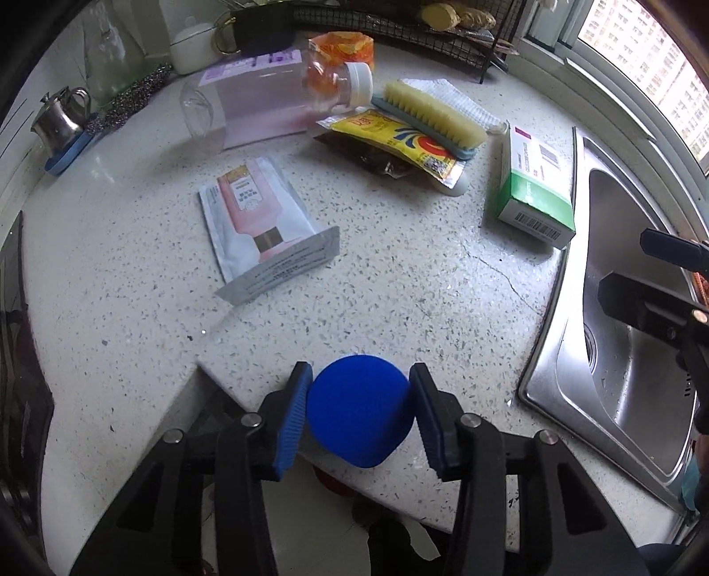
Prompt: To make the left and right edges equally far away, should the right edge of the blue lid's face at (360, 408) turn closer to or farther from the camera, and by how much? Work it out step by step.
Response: Normal (right, down, forward): x=0.01, y=-0.45, z=-0.89
Result: Turn it 2 degrees closer to the camera

